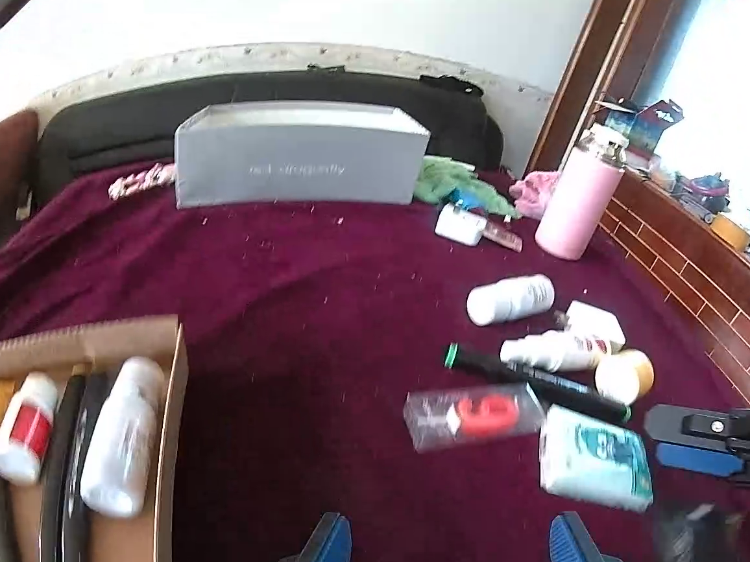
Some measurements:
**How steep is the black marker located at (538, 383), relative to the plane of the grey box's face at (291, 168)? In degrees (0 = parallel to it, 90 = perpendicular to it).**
30 deg

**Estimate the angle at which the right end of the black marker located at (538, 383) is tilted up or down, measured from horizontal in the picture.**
down by 20 deg

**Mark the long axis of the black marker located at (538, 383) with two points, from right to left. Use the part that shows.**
(629, 418) and (446, 351)

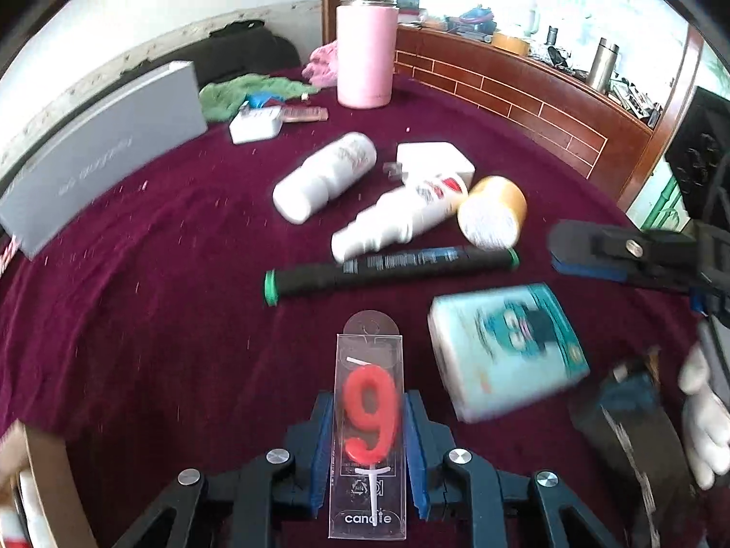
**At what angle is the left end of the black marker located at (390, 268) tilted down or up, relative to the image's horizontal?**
down by 7 deg

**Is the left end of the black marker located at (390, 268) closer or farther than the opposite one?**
closer

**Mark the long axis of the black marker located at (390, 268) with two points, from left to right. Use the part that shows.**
(263, 288) and (518, 255)

